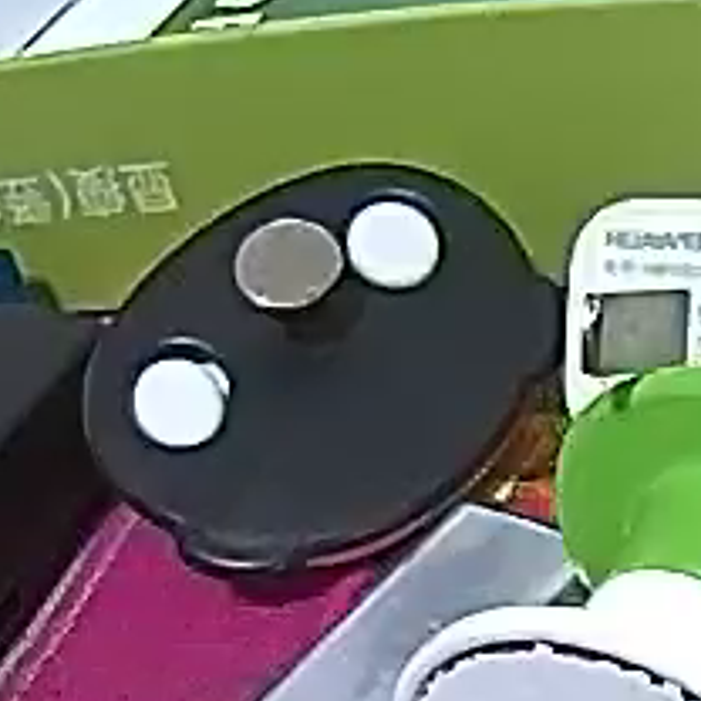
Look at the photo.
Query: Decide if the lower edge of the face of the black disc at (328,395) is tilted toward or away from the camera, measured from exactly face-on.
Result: Toward.
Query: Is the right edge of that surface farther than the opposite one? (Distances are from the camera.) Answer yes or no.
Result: No.
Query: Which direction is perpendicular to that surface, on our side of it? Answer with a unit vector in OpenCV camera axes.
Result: (-0.11, -0.54, -0.83)
